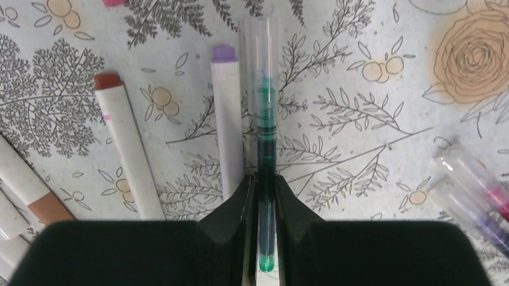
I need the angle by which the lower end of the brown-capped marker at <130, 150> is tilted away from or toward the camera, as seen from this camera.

19° away.

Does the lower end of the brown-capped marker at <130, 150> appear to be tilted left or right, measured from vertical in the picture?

Right.

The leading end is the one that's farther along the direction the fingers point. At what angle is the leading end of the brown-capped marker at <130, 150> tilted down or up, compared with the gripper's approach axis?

63° up.

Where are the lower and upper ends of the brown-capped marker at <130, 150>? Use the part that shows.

<155, 222> and <104, 72>

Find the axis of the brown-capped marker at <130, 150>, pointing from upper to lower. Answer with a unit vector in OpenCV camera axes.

(0.13, 0.92, 0.38)

